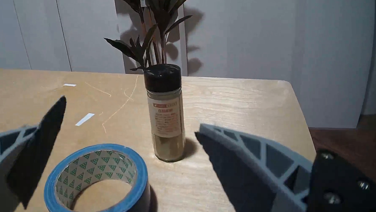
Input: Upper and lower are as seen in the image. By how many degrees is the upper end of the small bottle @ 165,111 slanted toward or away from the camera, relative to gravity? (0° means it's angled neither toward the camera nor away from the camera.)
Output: 0 deg
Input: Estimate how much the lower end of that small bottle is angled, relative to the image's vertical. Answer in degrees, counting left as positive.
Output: -5
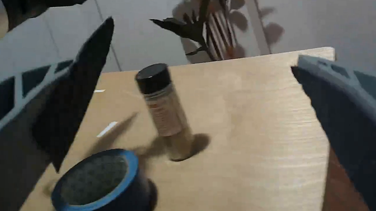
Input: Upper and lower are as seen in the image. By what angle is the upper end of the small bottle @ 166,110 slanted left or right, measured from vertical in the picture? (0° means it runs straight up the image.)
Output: left by 21 deg
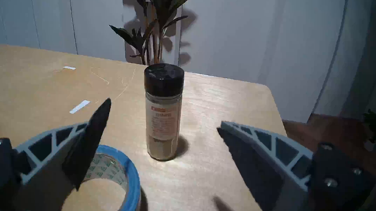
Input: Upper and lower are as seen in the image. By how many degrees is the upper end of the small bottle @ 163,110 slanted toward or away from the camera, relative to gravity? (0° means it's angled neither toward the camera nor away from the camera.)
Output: away by 1 deg
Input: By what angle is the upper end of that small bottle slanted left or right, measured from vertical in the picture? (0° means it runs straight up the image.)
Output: right by 2 deg
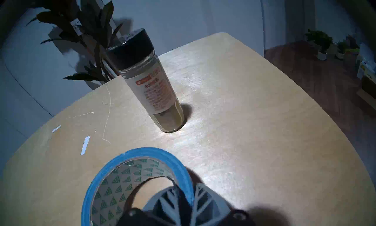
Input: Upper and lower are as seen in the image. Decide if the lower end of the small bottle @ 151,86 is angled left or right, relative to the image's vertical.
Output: right
